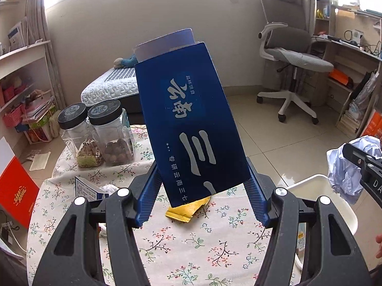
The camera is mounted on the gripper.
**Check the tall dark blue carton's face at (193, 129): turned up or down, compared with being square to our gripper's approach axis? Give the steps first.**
Normal (right, down, forward): (-0.09, 0.01, -1.00)
Fingers: (0.06, -0.39, 0.92)
Result: Up.

